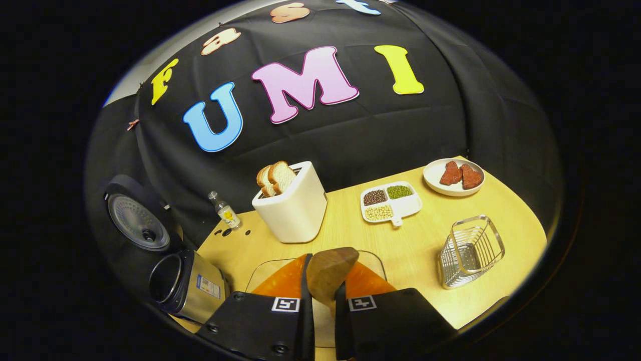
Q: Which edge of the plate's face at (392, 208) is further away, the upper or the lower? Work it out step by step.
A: Normal (right, down, forward): [-0.37, -0.83, -0.41]
Result: upper
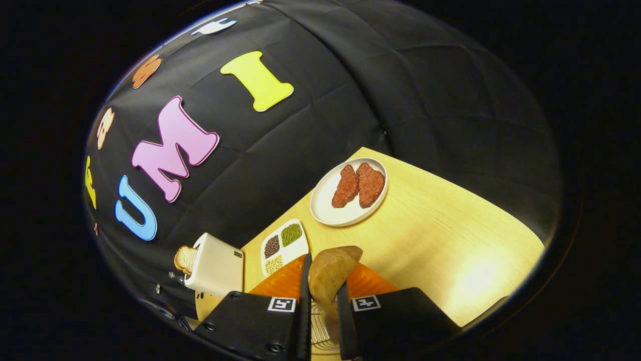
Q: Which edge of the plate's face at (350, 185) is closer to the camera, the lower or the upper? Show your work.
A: Normal (right, down, forward): [-0.66, -0.55, -0.52]
Result: lower
